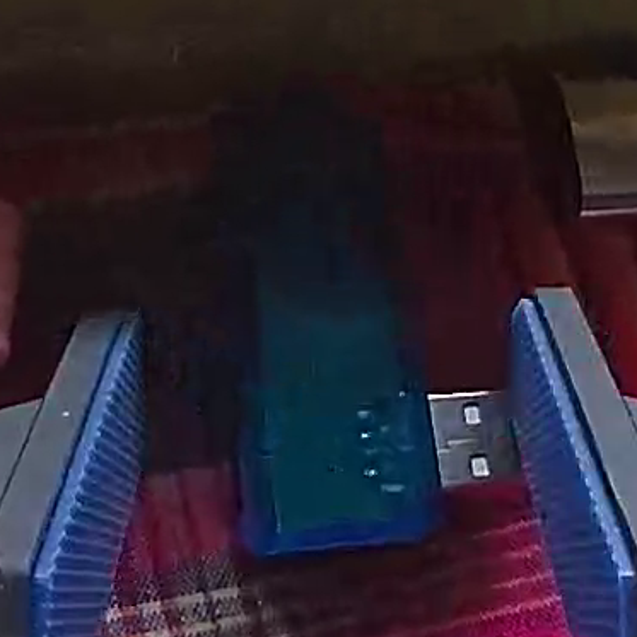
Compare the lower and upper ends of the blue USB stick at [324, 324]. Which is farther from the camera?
upper
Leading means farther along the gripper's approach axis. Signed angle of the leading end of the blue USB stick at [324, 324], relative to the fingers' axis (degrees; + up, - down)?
37
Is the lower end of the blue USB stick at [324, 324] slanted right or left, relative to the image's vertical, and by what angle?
7° right
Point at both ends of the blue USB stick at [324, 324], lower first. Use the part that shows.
[354, 552] and [295, 94]
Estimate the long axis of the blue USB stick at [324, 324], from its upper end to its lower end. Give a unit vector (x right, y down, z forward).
x=0.11, y=0.92, z=-0.38
